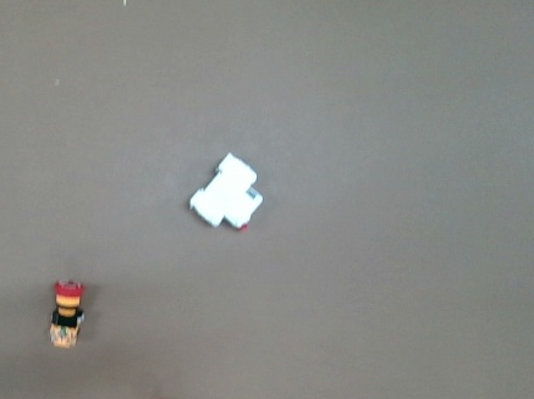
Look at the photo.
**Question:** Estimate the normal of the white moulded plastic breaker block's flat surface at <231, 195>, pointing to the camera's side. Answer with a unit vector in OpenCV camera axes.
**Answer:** [0.22, -0.04, -0.97]

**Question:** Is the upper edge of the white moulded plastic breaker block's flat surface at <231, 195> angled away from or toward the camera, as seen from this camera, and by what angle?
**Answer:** 3 degrees away.

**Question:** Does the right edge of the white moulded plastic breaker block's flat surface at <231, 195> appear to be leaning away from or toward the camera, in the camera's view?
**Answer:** Away.

